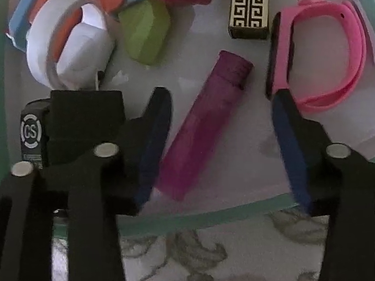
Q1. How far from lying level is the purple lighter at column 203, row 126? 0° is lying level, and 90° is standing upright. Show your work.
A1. Ends: upper column 237, row 55; lower column 167, row 196
Axis, lower to upper (right, down, forward): [0.44, -0.89, -0.13]
Up: [-0.25, -0.01, -0.97]
Result: 1°

